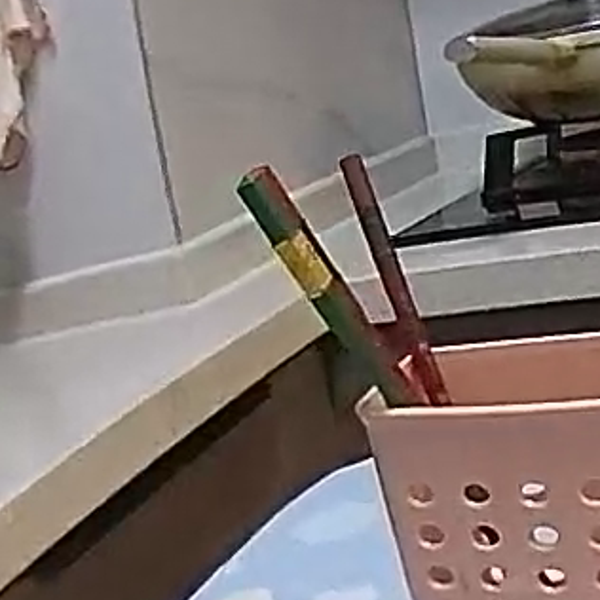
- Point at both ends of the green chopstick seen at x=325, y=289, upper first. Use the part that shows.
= x=249, y=171 and x=404, y=407
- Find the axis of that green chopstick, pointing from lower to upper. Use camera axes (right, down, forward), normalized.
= (-0.55, -0.77, -0.31)
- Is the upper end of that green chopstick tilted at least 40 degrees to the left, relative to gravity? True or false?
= false
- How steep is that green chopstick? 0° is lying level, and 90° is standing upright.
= 68 degrees
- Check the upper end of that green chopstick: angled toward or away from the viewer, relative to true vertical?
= toward the viewer
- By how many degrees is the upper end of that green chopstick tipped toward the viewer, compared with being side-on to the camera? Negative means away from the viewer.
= 19
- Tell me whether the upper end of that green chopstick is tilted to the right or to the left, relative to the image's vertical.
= to the left
